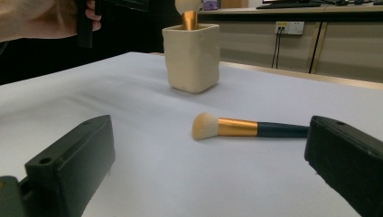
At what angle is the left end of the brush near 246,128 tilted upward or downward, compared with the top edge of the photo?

4° upward

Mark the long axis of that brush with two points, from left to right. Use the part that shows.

192,125 and 308,132

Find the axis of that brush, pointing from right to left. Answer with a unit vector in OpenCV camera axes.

(-1.00, -0.06, 0.07)

